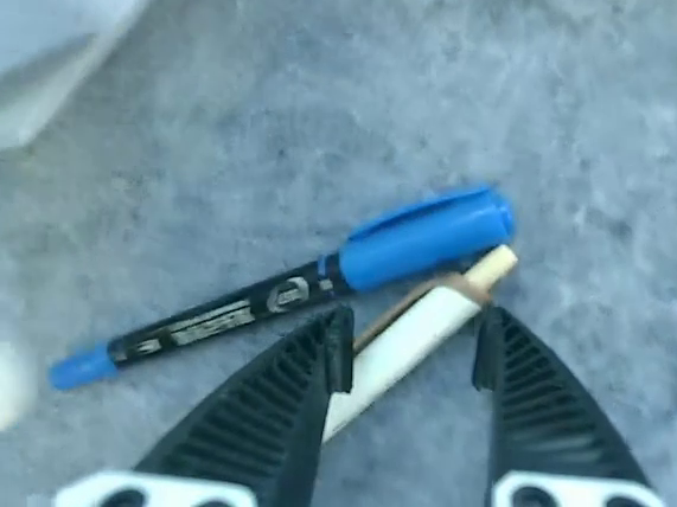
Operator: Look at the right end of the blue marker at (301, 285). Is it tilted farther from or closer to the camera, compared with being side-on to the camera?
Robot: Closer to the camera
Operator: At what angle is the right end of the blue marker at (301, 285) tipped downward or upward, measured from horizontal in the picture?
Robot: Upward by 21 deg
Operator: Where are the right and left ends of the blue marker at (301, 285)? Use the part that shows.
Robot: (508, 204) and (51, 382)
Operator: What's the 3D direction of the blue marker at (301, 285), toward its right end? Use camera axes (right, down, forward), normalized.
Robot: (0.83, -0.34, -0.44)
